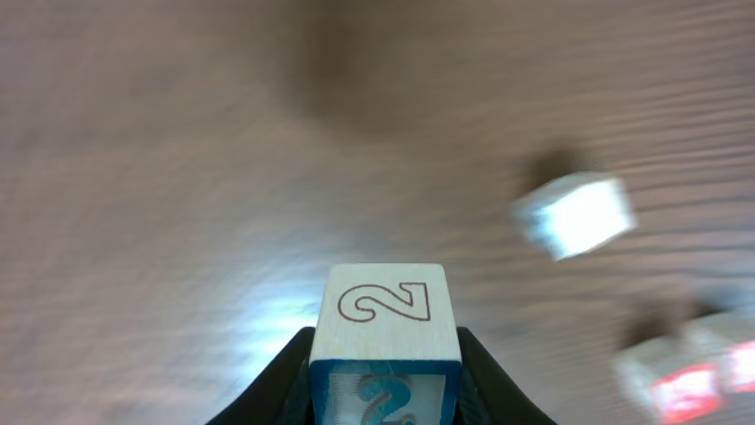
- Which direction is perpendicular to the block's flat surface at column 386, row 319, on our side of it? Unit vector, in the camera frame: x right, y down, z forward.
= x=-0.03, y=-0.88, z=-0.48
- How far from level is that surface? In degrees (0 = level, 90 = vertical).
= 70°
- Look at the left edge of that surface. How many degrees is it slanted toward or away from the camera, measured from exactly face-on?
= 2° away from the camera
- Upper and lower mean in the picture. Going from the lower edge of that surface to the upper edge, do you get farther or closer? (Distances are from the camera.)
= farther
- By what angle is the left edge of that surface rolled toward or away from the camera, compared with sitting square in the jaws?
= 2° away from the camera
